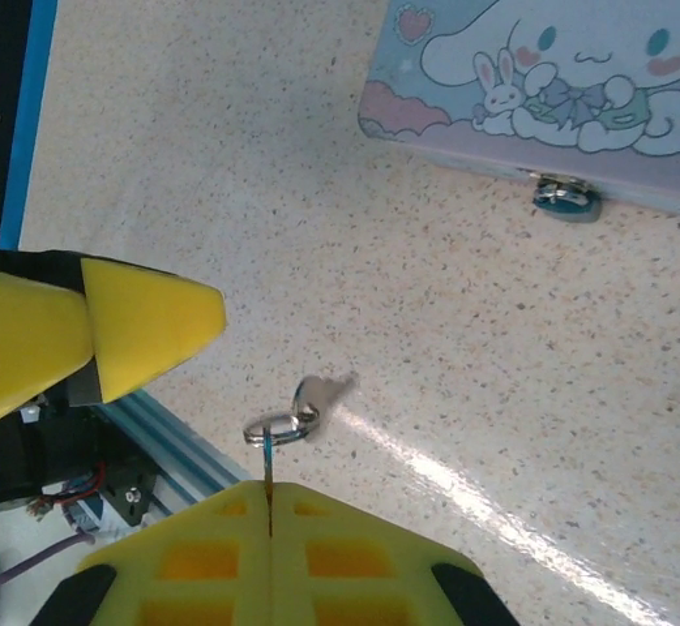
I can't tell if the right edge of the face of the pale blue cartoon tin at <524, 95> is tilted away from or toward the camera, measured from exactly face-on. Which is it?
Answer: Toward.
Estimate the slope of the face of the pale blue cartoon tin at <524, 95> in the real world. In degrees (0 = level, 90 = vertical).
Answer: 0°.
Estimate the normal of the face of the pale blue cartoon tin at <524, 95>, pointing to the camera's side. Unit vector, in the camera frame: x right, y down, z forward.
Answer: (-0.52, 0.02, -0.85)
